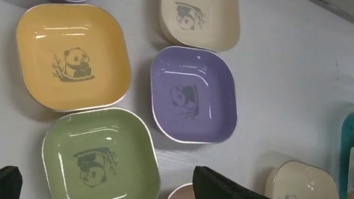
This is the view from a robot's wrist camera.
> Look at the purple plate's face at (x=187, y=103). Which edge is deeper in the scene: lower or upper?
The upper edge
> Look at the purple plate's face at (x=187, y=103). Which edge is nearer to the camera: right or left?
The left edge
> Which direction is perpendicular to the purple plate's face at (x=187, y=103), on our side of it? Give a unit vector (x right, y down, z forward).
x=0.50, y=-0.28, z=-0.82
